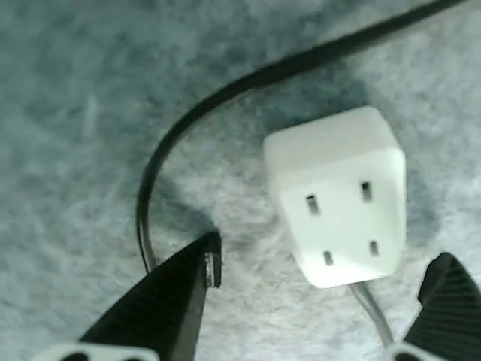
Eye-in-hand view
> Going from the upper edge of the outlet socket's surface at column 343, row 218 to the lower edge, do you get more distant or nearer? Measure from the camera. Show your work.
Normal (right, down, forward): (-0.05, 0.62, -0.78)
Result: More distant.
